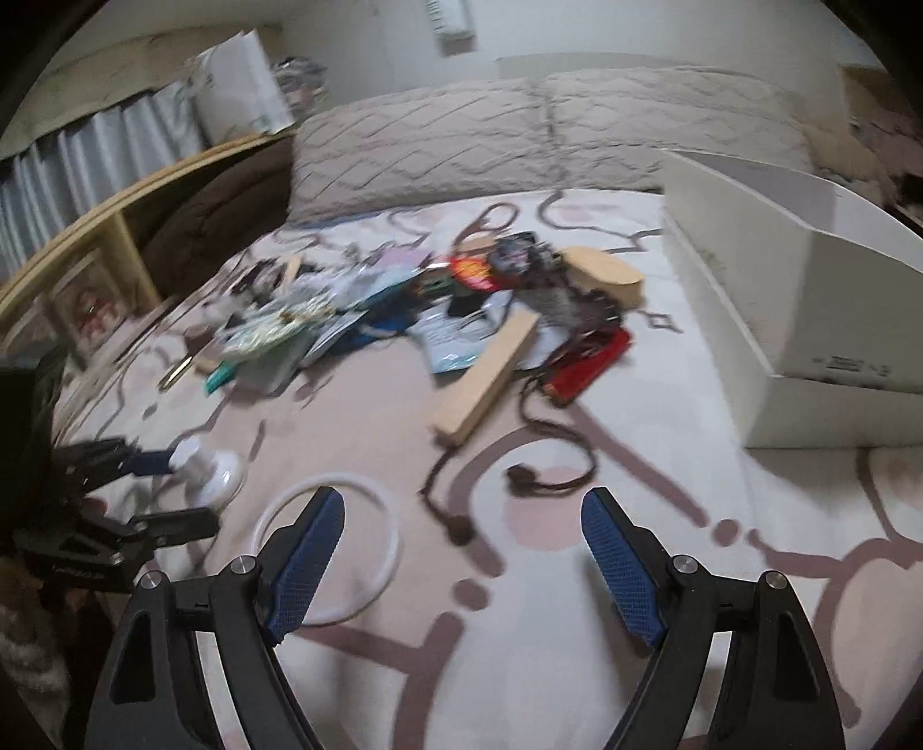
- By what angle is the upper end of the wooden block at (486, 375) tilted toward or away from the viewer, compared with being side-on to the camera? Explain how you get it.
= Ends: upper (531, 310); lower (441, 440)
Axis, lower to upper (right, down, forward): (0.53, -0.71, 0.46)
Result: Away by 31 degrees.
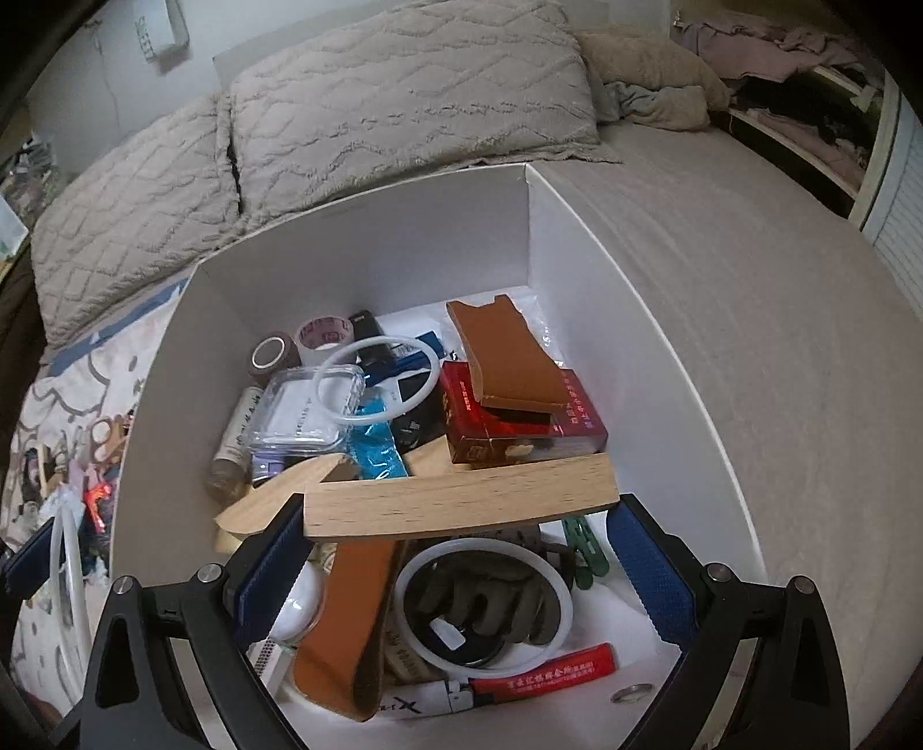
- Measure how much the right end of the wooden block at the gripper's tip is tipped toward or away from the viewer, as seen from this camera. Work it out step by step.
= Ends: right (615, 475); left (303, 515)
Axis, left to right (right, down, forward): (0.99, -0.11, 0.08)
Result: Away by 2 degrees.
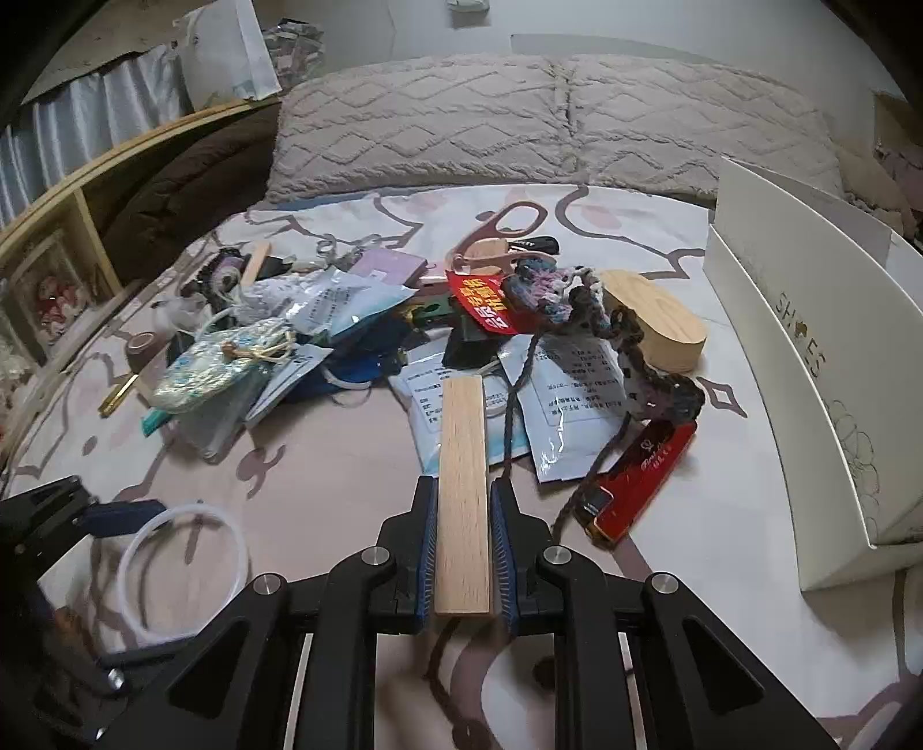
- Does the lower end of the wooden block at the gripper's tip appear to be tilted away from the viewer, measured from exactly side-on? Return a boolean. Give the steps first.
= Ends: lower (463, 615); upper (461, 376)
Axis, upper to lower (right, down, forward): (0.01, 0.73, -0.69)
Result: False
